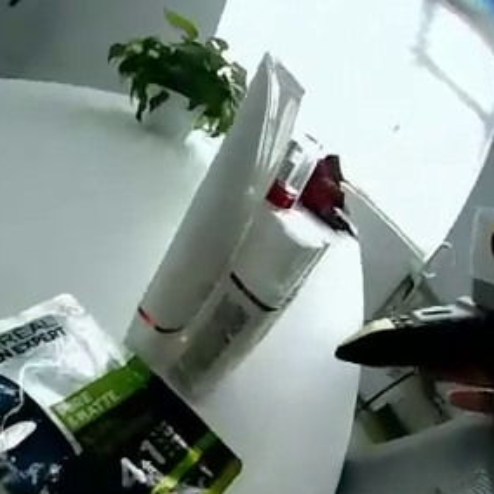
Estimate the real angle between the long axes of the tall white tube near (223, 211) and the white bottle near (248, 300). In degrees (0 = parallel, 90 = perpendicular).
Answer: 4°.
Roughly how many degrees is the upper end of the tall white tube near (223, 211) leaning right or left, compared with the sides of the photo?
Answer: 28° right.
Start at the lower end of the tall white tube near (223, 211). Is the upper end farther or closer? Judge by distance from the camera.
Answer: Closer.
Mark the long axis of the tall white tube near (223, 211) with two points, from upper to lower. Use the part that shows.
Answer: (291, 66) and (139, 356)
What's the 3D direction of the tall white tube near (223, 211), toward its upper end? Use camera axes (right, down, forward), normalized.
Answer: x=0.53, y=-0.79, z=-0.32
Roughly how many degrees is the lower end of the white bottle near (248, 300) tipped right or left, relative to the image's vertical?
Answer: 35° left.
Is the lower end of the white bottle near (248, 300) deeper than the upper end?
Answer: Yes.
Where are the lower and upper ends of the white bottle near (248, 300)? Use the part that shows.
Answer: (182, 386) and (306, 210)
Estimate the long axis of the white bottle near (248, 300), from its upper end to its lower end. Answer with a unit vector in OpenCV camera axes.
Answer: x=-0.54, y=0.81, z=0.25
